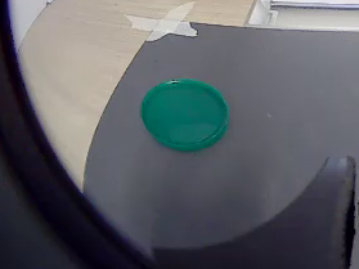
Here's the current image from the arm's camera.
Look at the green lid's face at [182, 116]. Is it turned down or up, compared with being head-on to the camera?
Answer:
Up.
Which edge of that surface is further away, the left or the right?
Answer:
The left edge.
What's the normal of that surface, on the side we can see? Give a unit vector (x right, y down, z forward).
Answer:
[-0.25, -0.65, -0.72]
